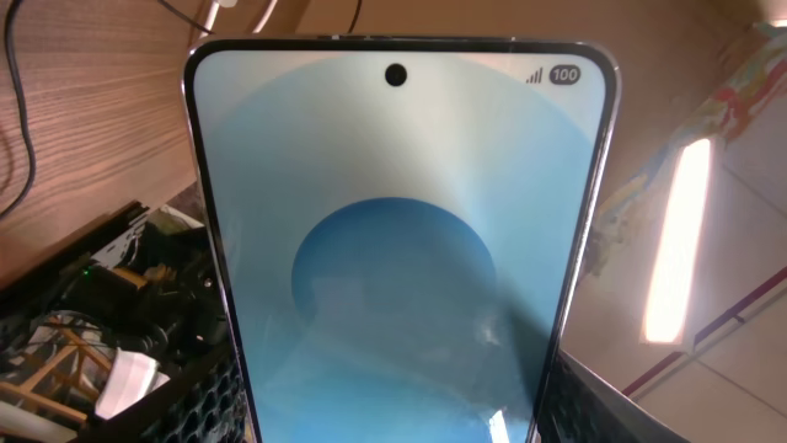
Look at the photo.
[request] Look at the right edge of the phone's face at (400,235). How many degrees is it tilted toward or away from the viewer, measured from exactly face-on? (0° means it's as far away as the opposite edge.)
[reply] 0 degrees
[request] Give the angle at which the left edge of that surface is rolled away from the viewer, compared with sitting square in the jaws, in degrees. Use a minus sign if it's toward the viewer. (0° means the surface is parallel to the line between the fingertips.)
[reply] 0
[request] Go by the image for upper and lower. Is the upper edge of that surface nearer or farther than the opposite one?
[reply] nearer
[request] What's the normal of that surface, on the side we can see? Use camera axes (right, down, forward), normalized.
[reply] x=-0.01, y=0.39, z=-0.92
